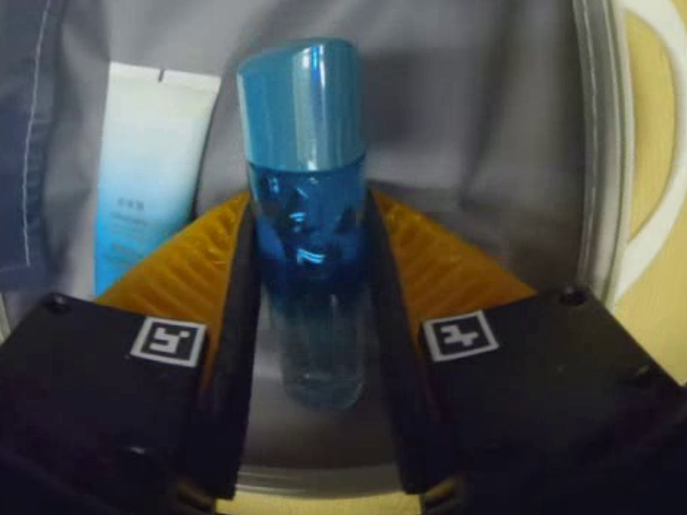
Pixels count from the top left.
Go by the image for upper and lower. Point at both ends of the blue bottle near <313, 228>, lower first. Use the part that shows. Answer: <320, 410> and <305, 39>
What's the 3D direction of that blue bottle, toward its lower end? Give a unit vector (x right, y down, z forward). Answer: (0.01, 0.84, 0.55)
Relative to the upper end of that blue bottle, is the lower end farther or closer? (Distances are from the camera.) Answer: Farther.
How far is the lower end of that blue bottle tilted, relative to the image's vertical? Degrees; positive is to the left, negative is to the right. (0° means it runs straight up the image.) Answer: -2
